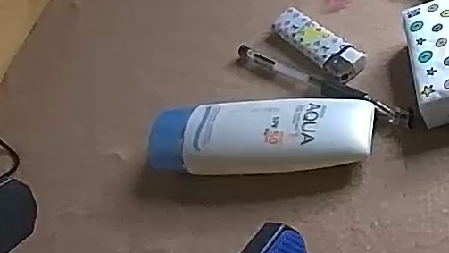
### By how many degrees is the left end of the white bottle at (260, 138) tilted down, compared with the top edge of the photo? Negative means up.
4

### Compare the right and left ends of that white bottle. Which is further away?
the left end

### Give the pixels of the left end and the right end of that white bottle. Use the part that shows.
(146, 145) and (375, 129)

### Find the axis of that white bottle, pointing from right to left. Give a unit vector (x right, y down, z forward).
[-0.87, 0.07, 0.48]

